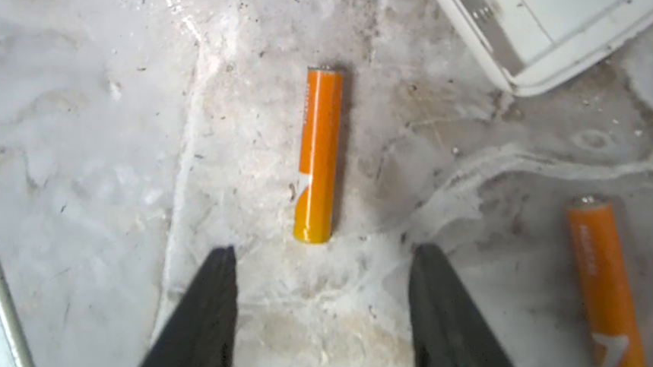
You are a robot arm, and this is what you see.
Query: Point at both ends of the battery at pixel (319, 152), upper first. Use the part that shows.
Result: (327, 68) and (311, 243)
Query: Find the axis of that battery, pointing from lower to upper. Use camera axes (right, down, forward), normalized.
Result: [0.10, -0.97, -0.23]
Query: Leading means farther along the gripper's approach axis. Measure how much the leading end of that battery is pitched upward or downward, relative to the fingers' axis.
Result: 56° up.
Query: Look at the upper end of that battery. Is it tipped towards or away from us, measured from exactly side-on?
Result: Towards.
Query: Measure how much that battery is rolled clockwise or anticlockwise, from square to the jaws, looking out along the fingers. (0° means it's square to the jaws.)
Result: 7° clockwise.
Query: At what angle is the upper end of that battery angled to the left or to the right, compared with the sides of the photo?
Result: 5° right.
